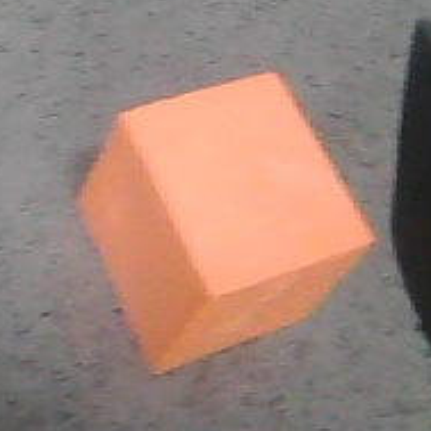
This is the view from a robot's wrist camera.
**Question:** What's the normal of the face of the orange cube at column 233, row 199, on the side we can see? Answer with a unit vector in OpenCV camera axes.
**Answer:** x=0.30, y=-0.47, z=-0.83

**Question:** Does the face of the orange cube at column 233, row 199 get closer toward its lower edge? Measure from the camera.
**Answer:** Yes.

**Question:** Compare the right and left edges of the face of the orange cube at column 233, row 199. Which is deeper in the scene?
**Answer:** The right edge.

